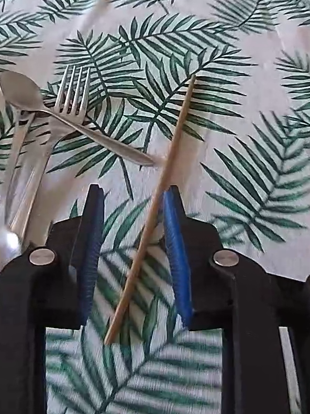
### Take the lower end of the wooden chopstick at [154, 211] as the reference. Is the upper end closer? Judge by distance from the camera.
No.

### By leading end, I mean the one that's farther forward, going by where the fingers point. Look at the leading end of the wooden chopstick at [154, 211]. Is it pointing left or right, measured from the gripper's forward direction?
Right.

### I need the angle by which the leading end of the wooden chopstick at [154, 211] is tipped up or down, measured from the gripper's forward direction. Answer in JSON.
{"direction": "up", "degrees": 37}

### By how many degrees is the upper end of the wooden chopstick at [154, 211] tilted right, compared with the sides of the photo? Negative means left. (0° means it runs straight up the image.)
18

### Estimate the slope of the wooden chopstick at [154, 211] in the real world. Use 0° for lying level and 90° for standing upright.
1 degree.

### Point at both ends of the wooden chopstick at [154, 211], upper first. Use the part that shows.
[194, 74] and [108, 345]

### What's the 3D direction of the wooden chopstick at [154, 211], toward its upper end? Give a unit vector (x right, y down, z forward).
(0.27, -0.88, 0.38)

